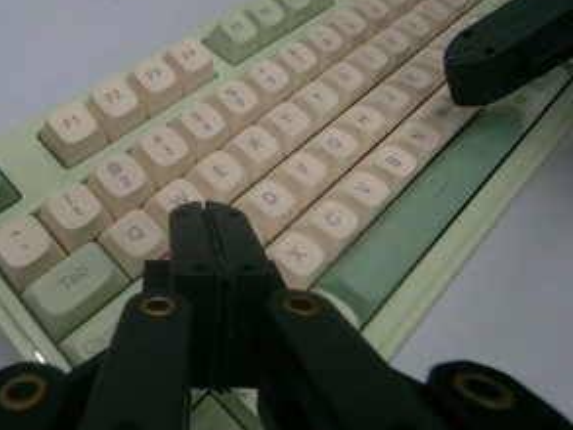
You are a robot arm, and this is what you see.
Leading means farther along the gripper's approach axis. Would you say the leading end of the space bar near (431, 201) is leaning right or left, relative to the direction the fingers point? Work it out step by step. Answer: Ends: upper (555, 64); lower (335, 308)
Axis, lower to upper (right, down, forward): [0.60, -0.56, 0.57]
Fingers: [-0.27, -0.30, 0.91]
Result: Right.
